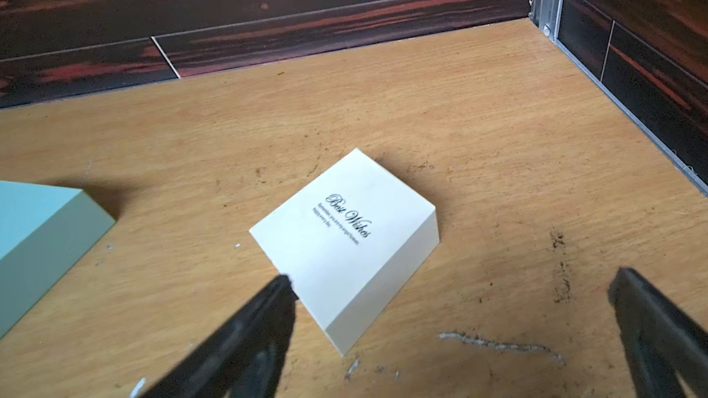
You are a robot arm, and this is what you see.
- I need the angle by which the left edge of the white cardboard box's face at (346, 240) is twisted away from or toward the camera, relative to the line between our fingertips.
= Away from the camera by 4°
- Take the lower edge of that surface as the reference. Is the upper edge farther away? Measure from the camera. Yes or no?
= Yes
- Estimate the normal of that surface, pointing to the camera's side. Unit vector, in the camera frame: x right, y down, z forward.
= [-0.25, -0.58, -0.77]
